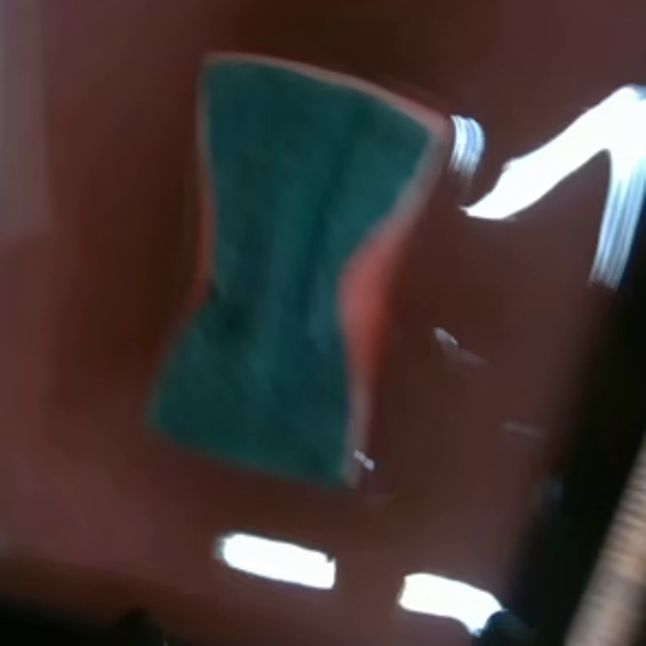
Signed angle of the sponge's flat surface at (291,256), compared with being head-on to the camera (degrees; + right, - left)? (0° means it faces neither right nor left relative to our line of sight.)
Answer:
-11
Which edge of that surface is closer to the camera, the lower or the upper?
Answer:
The upper edge
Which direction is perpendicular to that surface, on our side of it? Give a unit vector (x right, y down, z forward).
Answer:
[-0.14, 0.26, -0.96]
